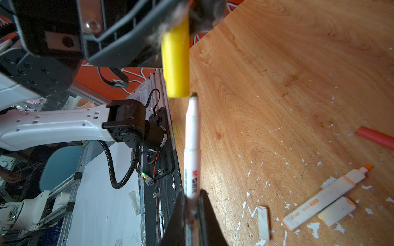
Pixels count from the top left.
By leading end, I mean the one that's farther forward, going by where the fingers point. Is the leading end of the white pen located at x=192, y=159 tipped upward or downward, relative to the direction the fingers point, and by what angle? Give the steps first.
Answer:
Ends: upper x=194, y=92; lower x=189, y=245
Axis, lower to upper (right, down, forward): (0.03, -0.98, -0.19)
Fingers: (-0.04, -0.47, 0.88)
Result: upward by 73°
